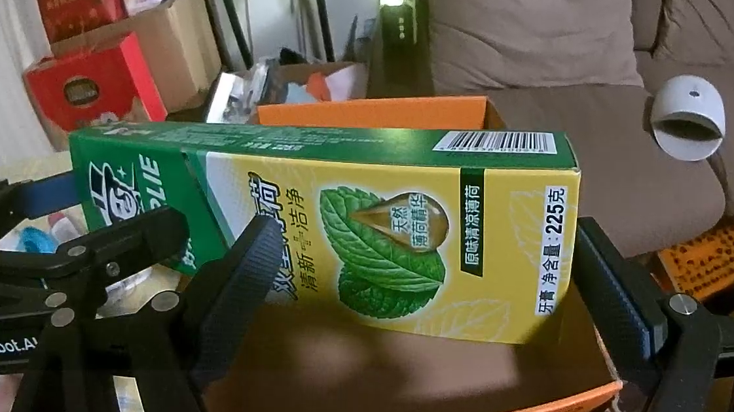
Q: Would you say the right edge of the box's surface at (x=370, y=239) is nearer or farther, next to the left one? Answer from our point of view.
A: nearer
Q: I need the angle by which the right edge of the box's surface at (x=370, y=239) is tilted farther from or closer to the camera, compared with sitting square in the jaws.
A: closer by 14 degrees
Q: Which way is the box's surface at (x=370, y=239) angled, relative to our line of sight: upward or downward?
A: down
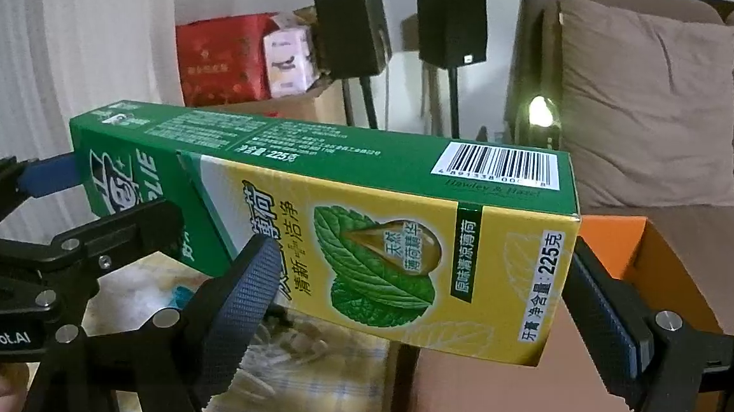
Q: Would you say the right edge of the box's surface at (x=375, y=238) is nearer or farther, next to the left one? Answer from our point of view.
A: nearer
